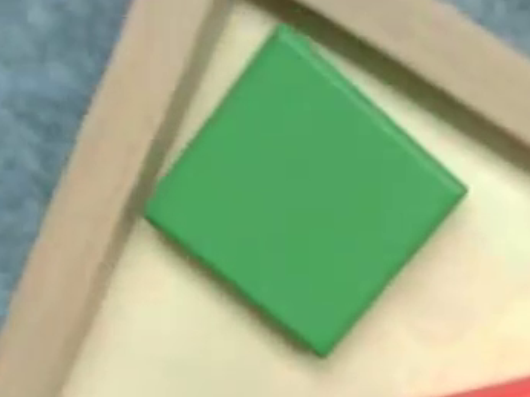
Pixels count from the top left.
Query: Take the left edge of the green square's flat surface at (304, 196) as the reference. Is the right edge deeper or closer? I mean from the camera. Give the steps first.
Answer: Normal (right, down, forward): (-0.23, 0.04, -0.97)
Result: closer
